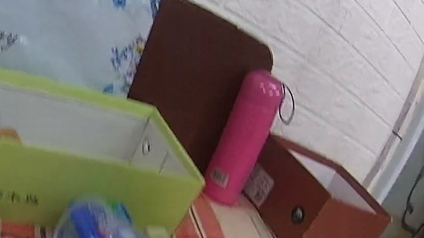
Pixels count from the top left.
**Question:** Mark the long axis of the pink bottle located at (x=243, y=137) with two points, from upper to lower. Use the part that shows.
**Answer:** (x=269, y=71) and (x=213, y=200)

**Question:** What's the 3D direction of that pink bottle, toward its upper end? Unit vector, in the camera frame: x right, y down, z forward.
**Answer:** (0.39, -0.90, -0.17)

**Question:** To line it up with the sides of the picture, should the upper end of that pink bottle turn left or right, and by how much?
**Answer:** Turn it left by 23 degrees.

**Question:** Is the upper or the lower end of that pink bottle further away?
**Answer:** The lower end.

